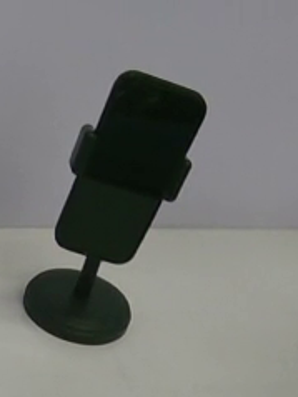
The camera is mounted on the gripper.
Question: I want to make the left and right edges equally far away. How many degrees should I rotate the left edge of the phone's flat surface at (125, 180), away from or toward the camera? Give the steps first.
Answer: Normal (right, down, forward): [0.12, 0.49, -0.87]
Result: turn it 6 deg away from the camera

